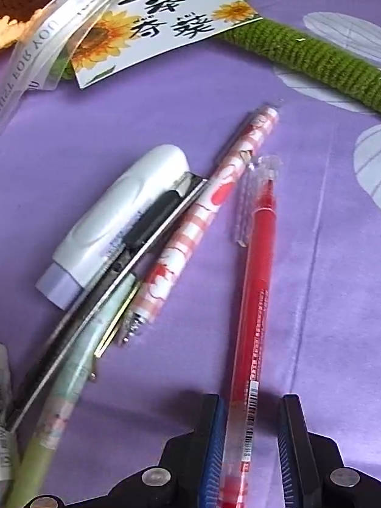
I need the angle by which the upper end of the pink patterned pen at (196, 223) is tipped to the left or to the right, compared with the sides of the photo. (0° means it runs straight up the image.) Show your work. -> Ends: upper (274, 107); lower (125, 344)
Result: To the right by 32 degrees
